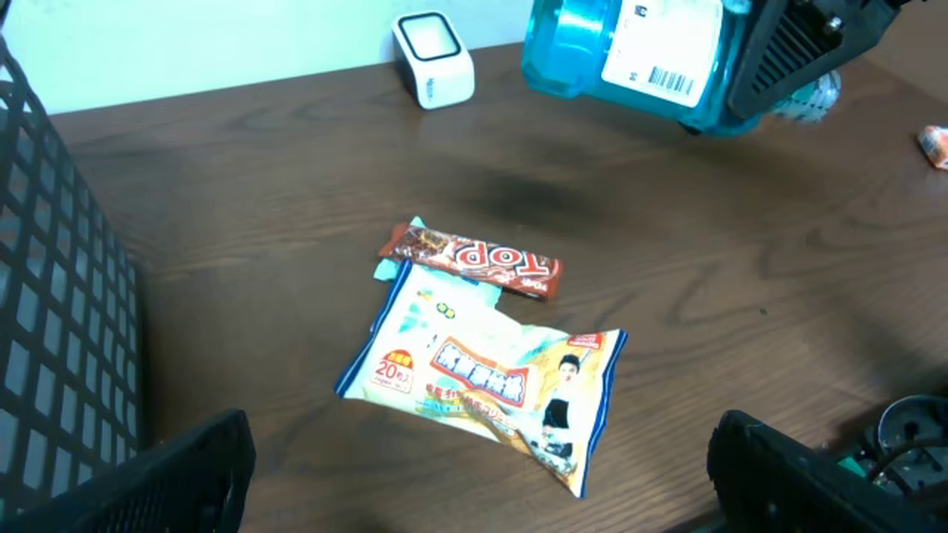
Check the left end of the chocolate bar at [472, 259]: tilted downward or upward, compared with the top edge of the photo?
up
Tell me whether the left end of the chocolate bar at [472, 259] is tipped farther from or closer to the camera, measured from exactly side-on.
farther
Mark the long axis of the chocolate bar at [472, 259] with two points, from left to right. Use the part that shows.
[385, 236] and [559, 282]
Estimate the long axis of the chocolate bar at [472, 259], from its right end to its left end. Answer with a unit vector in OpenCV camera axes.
(-0.95, -0.25, 0.21)
